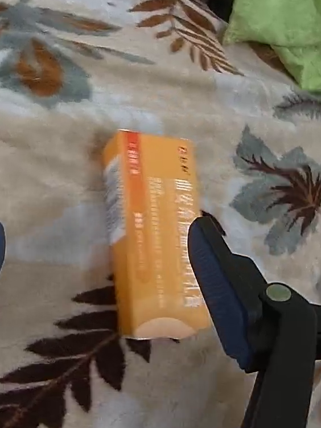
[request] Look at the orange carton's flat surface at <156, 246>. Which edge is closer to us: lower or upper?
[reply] Lower
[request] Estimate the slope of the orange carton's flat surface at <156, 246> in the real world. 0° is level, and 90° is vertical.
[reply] 13°
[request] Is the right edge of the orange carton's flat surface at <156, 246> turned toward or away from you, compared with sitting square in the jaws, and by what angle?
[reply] Away by 11°
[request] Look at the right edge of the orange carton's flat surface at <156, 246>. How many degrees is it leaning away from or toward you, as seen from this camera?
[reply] Away by 21°
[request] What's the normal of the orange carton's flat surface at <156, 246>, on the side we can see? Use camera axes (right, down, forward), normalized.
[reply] x=0.36, y=-0.30, z=-0.88
